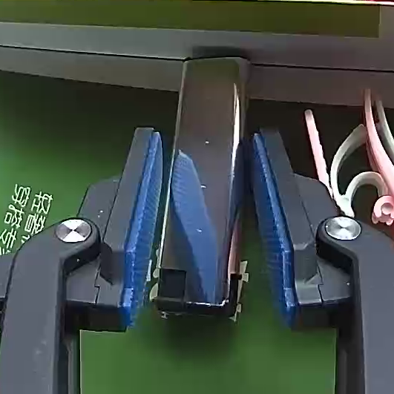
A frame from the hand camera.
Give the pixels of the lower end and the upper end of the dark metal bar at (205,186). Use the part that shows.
(194,316) and (215,54)
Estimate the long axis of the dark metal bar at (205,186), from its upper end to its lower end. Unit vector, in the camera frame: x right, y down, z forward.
(-0.08, 0.98, -0.19)
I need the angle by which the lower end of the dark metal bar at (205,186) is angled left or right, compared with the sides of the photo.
left by 5 degrees
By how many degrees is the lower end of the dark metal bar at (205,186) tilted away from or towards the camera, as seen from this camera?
towards by 14 degrees
